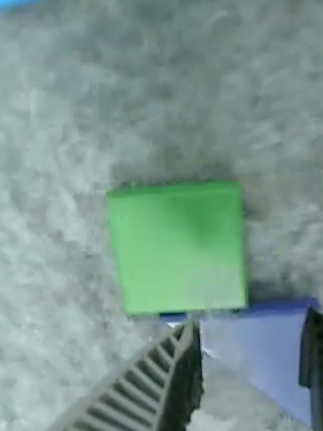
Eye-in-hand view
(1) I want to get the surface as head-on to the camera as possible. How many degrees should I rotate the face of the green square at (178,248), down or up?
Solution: turn it up by 24°
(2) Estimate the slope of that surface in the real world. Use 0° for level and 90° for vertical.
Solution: 1°
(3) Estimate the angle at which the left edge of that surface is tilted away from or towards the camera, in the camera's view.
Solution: away from the camera by 7°
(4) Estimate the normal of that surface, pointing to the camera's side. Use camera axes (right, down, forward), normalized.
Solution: x=-0.14, y=0.34, z=-0.93
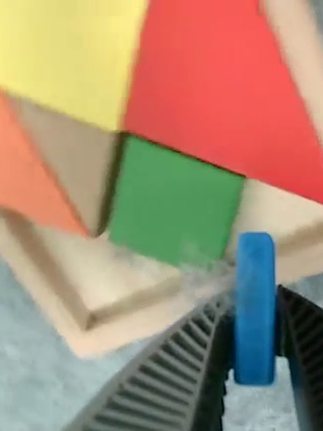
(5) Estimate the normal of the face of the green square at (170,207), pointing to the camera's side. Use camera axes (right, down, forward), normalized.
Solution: x=-0.38, y=0.33, z=-0.87
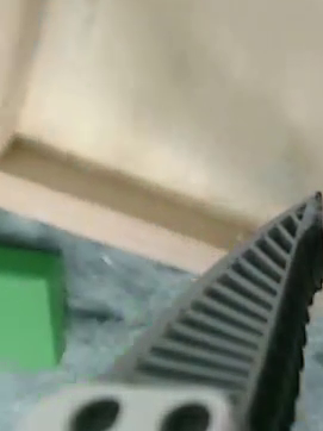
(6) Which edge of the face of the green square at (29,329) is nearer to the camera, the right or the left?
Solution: the right edge
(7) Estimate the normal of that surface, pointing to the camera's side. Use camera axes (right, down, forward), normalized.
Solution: x=-0.16, y=0.65, z=-0.75
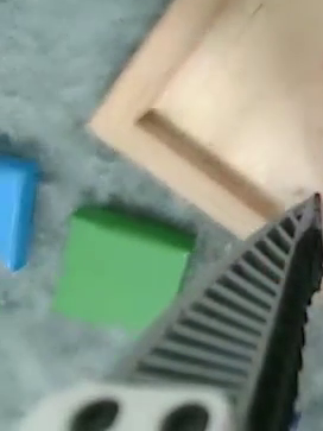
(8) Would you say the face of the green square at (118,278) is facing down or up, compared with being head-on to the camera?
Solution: down
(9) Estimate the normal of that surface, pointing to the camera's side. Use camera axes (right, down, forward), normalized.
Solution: x=-0.30, y=0.42, z=-0.85
